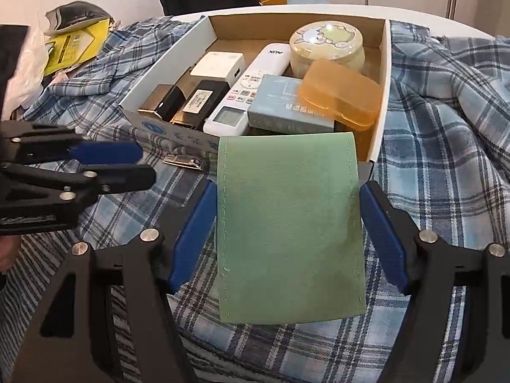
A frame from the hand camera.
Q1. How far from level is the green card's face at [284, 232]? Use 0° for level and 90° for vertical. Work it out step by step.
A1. Normal (right, down, forward): [-0.13, -0.17, -0.98]
Up: [-0.24, -0.44, -0.87]
Result: 18 degrees

